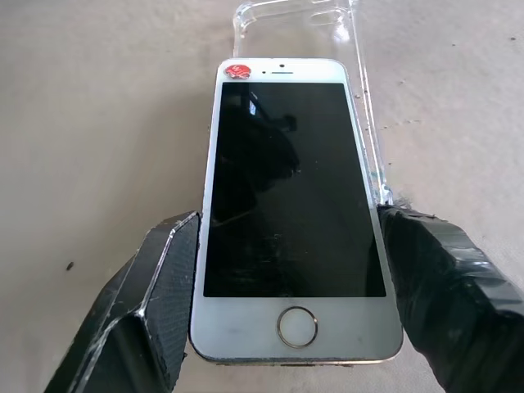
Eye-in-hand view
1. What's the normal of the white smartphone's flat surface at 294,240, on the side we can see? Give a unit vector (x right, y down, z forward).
x=-0.02, y=-0.51, z=-0.86
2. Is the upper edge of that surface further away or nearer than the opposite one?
further away
